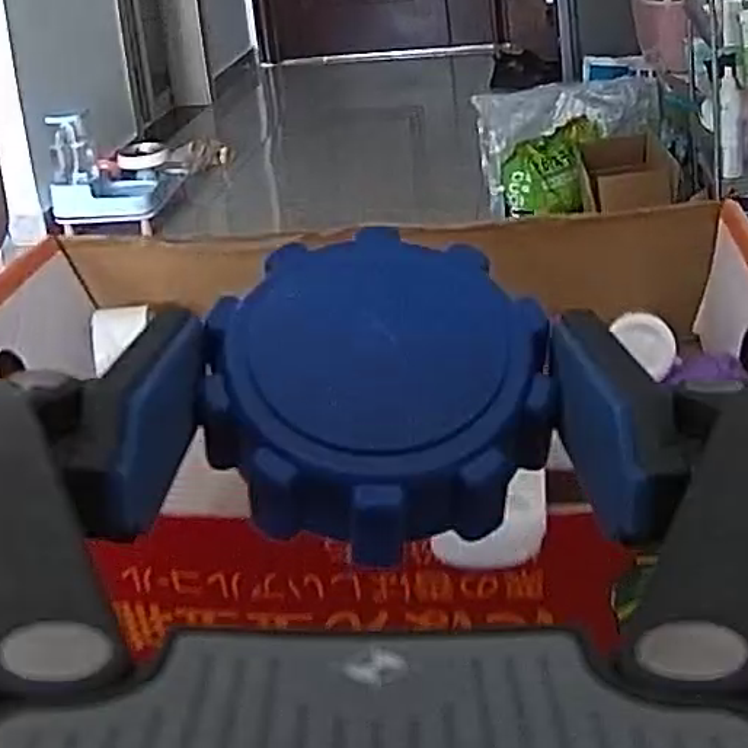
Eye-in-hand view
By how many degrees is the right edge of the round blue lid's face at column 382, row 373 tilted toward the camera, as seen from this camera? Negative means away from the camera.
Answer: -2
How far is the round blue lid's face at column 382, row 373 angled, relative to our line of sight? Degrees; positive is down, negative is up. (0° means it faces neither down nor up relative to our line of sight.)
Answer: -37
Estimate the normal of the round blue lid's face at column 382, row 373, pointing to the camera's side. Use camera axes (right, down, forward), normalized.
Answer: x=0.02, y=-0.60, z=-0.80
